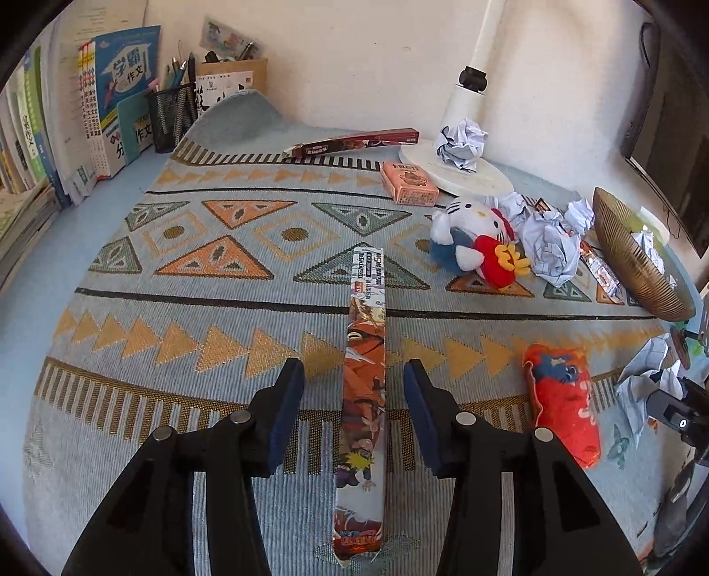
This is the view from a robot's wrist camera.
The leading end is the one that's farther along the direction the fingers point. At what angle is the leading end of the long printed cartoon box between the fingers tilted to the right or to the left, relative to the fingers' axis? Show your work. Ends: upper (367, 246); lower (356, 566)
Axis, lower to upper (right, down, forward): x=0.04, y=-0.75, z=0.66
Fingers: x=-0.02, y=-0.24, z=0.97
Result: to the right by 4°
